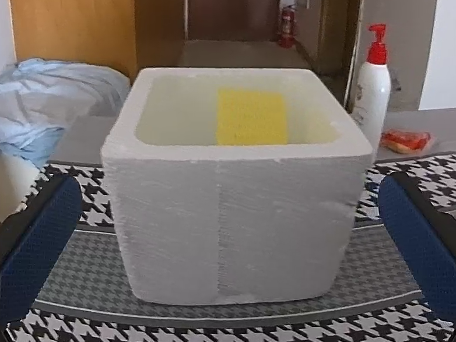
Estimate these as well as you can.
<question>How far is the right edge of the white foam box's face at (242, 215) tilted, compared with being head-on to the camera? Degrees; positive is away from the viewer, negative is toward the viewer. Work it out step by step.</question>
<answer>Normal (right, down, forward): x=0.07, y=0.57, z=-0.82
Result: 8</answer>
